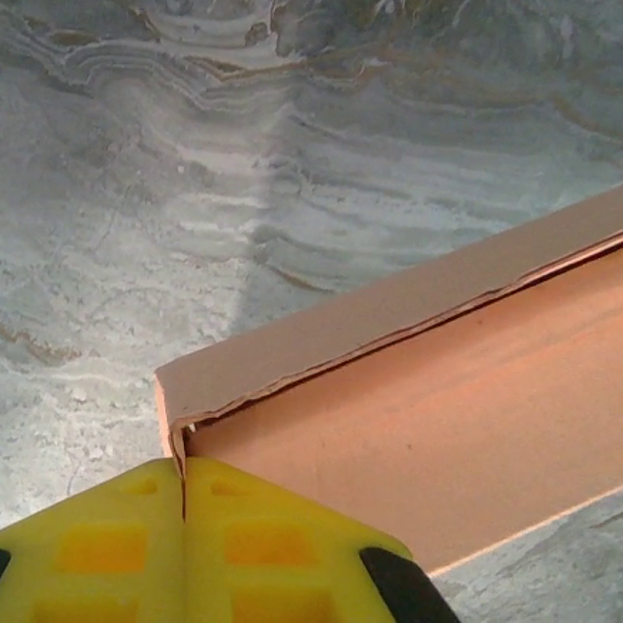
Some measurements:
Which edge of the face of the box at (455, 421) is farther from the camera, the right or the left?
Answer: The right edge
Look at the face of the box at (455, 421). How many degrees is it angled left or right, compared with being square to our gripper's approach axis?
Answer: Right by 7°
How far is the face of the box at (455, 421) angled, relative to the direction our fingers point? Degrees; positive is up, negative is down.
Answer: 27
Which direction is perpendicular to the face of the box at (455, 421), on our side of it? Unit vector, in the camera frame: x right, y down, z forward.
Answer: x=0.33, y=0.02, z=-0.95
